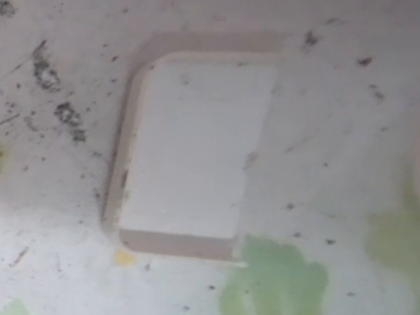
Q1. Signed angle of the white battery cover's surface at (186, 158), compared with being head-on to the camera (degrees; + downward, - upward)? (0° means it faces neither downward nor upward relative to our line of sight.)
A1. 4

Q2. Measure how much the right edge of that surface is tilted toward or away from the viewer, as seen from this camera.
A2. 27 degrees away

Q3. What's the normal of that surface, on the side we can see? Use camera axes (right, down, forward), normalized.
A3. (0.47, 0.07, -0.88)

